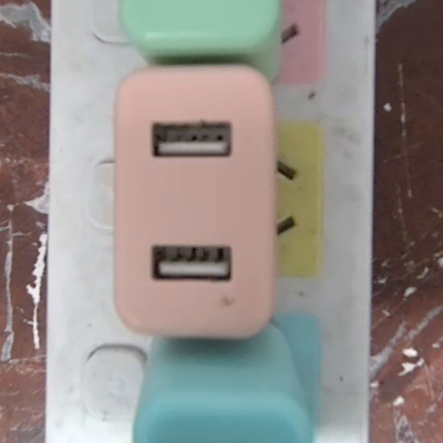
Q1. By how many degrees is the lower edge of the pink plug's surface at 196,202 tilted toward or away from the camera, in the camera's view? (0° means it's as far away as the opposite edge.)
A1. Away by 3°

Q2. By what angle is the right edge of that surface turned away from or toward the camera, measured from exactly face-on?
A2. Toward by 7°

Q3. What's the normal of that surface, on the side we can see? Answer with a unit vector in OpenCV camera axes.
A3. [-0.08, 0.09, -0.99]

